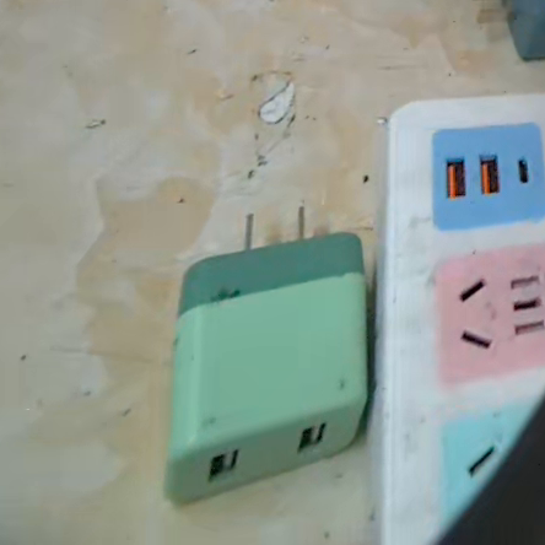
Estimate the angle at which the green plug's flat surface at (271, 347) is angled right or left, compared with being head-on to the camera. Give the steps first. Normal (right, down, forward): x=0.05, y=-0.50, z=-0.87
Result: right by 3°
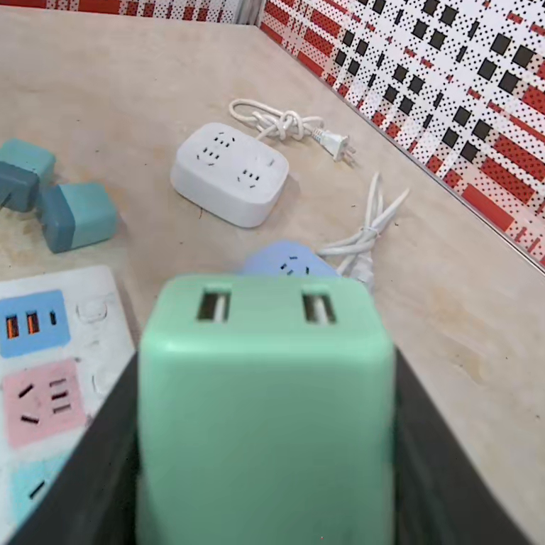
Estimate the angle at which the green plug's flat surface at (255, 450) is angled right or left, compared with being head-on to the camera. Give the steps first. Normal (right, down, forward): x=0.04, y=0.34, z=-0.94
Result: 0°
